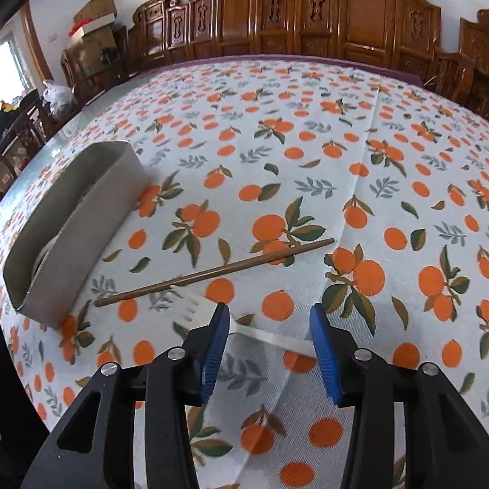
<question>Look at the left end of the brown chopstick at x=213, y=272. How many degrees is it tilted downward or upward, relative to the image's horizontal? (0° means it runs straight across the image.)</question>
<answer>15° down</answer>
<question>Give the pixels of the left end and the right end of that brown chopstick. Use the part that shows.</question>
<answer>x=93, y=304 and x=334, y=239</answer>
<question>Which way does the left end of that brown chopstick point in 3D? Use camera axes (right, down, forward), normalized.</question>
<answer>[-0.96, 0.26, 0.06]</answer>
